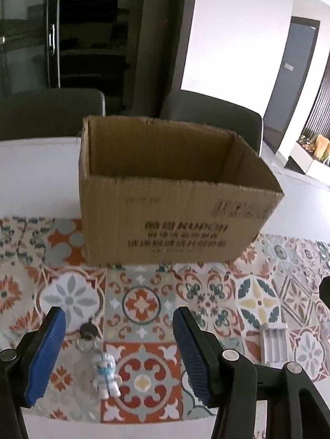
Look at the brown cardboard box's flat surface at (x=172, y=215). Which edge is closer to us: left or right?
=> left
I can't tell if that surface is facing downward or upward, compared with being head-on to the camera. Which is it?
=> down
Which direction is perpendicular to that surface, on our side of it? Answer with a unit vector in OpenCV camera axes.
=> (0.16, 0.76, -0.63)
